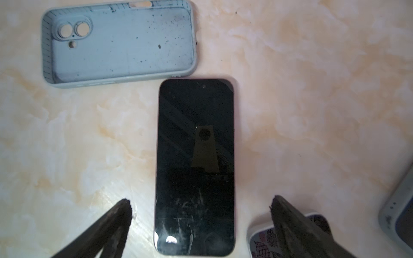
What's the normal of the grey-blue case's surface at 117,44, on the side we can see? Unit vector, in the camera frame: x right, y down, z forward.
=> (0.03, -0.05, -1.00)
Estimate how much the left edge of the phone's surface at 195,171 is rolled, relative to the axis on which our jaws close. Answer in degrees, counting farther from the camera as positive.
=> 2
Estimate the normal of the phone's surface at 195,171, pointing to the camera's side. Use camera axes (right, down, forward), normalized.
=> (0.01, -0.04, -1.00)
